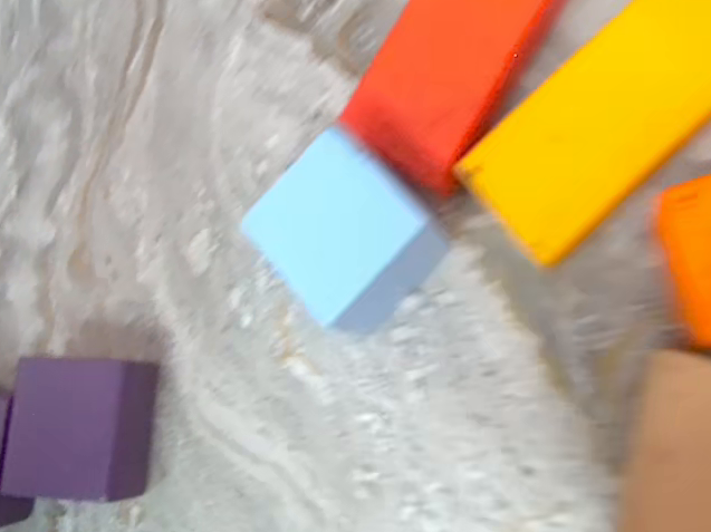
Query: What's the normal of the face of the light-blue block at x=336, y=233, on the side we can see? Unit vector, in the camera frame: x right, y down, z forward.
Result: [-0.32, -0.14, -0.94]
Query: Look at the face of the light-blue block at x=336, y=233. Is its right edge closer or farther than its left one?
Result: closer
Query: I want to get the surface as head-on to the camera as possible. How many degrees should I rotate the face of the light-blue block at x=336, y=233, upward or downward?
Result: turn it down by 11°
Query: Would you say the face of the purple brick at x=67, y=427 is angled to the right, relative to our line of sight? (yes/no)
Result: no
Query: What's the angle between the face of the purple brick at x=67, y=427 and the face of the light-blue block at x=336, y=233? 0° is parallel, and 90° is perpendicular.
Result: 1°
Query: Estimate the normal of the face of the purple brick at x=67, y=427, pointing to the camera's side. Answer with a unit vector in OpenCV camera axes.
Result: [-0.31, -0.15, -0.94]
